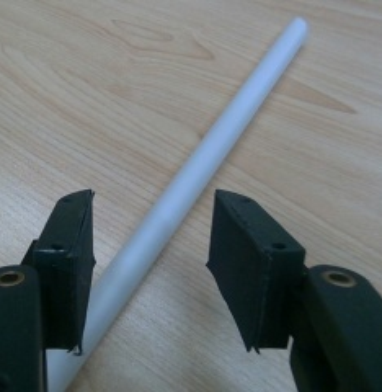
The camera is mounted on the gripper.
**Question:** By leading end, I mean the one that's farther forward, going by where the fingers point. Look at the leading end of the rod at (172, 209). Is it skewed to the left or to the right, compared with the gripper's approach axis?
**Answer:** Right

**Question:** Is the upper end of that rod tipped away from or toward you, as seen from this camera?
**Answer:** Away

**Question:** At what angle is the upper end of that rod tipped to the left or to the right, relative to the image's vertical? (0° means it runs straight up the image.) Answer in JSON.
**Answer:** {"direction": "right", "degrees": 34}

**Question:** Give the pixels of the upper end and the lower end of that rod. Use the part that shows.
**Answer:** (301, 17) and (48, 391)

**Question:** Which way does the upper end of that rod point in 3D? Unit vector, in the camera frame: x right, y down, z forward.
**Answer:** x=0.48, y=-0.74, z=0.47

